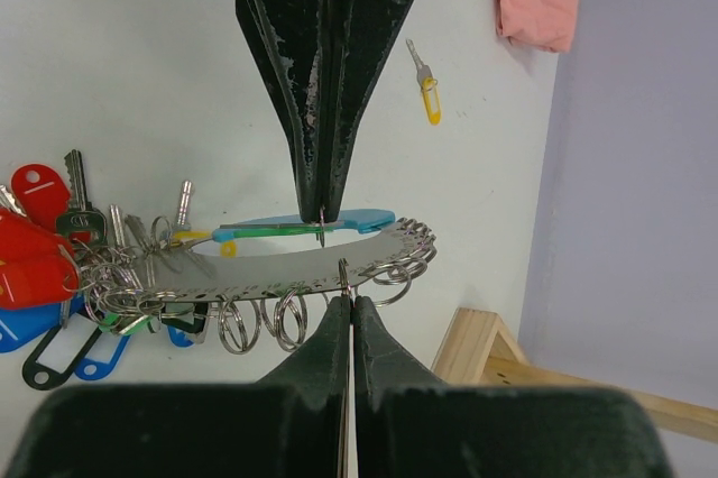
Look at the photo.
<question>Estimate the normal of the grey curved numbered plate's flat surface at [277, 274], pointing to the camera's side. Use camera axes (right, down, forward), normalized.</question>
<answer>x=-0.23, y=-0.92, z=-0.31</answer>
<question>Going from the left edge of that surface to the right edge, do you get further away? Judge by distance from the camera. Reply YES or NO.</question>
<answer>NO</answer>
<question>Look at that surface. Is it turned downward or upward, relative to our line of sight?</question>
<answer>Up.</answer>
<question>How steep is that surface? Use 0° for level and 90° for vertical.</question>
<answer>89 degrees.</answer>
